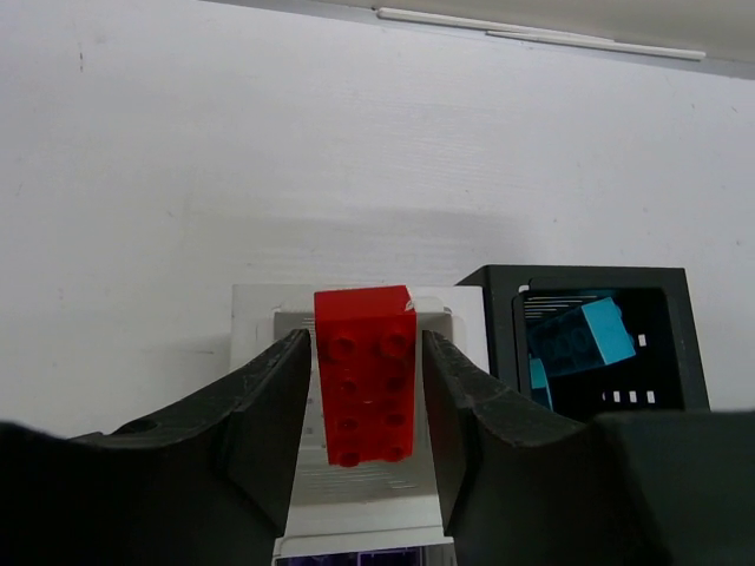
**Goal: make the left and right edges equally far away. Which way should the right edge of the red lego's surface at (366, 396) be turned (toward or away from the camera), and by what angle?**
Turn it 4 degrees toward the camera

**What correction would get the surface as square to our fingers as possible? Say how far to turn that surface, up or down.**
Turn it 25 degrees down

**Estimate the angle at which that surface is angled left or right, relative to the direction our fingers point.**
5 degrees right

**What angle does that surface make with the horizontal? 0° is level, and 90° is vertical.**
39 degrees

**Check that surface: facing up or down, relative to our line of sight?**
Down

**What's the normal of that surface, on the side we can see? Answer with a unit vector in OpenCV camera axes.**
[0.07, 0.42, -0.91]

